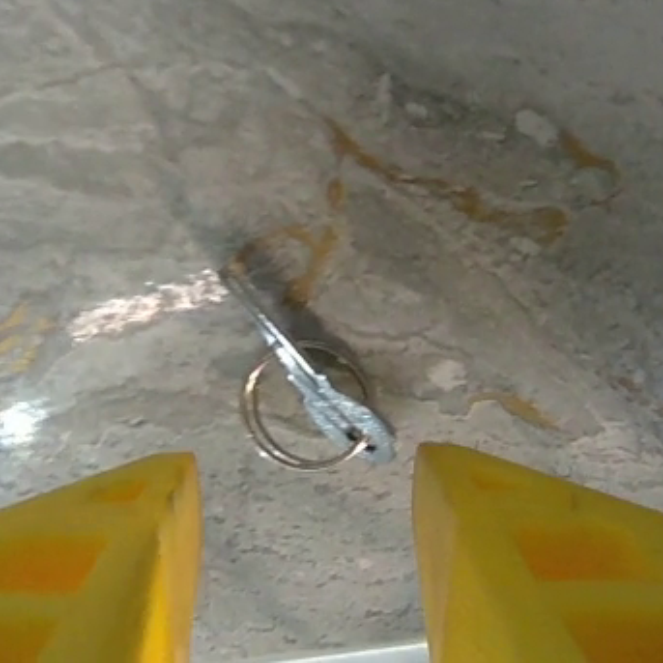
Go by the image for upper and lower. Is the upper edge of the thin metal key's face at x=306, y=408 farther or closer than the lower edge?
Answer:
closer
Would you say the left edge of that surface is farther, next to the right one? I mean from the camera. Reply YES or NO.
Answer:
YES
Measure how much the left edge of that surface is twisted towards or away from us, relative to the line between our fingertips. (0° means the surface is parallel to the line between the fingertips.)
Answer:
away from us by 11°
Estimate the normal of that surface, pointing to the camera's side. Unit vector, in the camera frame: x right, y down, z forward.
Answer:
(-0.15, 0.52, -0.84)
